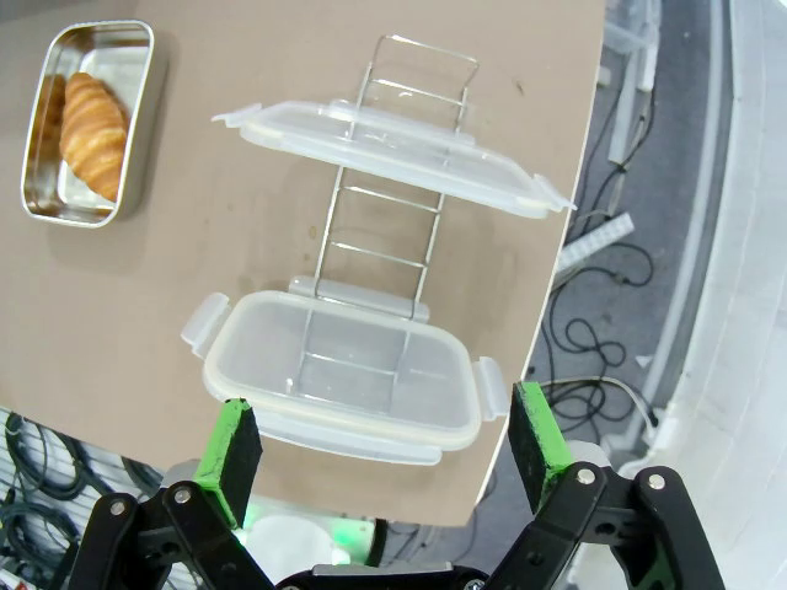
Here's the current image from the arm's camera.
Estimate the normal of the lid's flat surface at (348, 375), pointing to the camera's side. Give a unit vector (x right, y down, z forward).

(0.25, -0.89, -0.38)

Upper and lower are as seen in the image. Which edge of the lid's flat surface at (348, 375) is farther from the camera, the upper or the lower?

the upper edge

